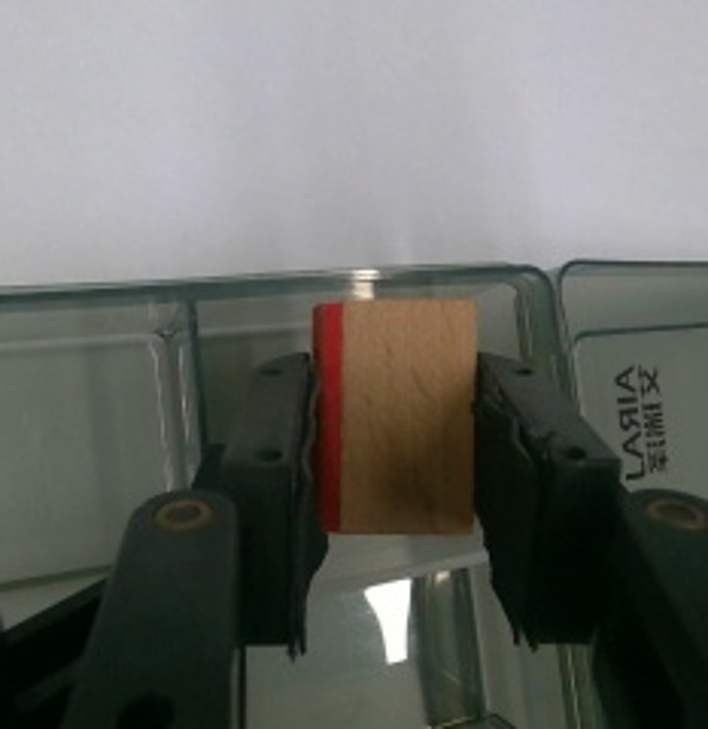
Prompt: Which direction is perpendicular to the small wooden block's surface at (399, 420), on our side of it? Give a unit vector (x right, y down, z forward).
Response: [0.06, 0.00, -1.00]

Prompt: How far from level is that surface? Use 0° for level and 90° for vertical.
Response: 18 degrees.

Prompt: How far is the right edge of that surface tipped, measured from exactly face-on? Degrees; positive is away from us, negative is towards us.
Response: 7

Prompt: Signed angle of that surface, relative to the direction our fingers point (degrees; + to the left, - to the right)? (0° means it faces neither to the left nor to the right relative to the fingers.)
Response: -1

